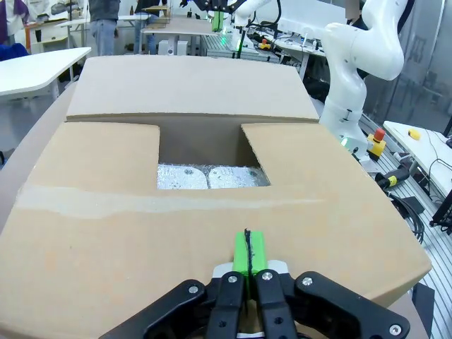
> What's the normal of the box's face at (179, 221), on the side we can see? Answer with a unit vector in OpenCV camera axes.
x=0.13, y=-0.78, z=-0.61
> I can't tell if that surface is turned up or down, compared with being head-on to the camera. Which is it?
Up.
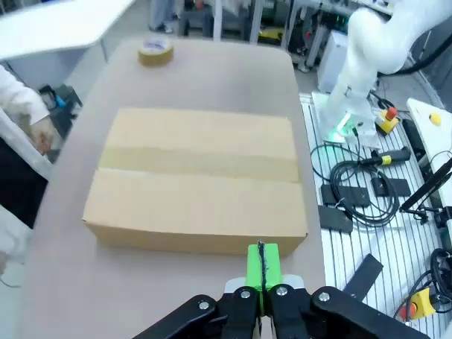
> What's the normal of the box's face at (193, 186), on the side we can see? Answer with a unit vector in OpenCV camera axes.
x=0.08, y=-0.55, z=-0.83
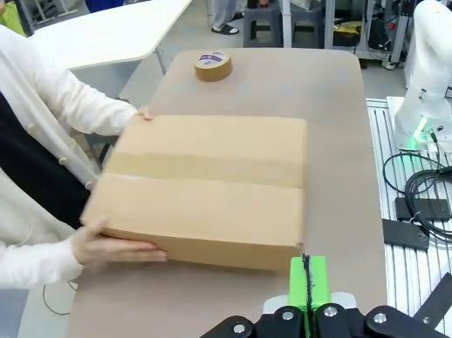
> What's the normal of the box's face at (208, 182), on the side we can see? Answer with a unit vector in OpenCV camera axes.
x=-0.16, y=-0.61, z=-0.78
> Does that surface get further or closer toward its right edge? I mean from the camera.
Closer.
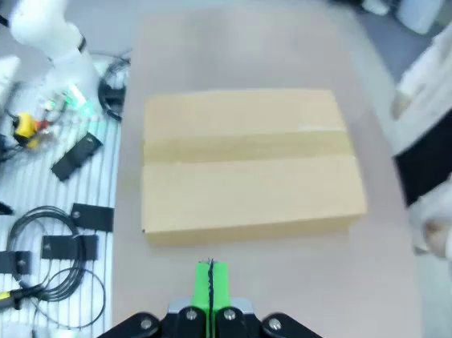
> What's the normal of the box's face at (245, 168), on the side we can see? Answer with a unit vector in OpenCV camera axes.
x=0.05, y=-0.44, z=-0.90
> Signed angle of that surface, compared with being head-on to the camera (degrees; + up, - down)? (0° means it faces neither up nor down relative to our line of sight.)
26
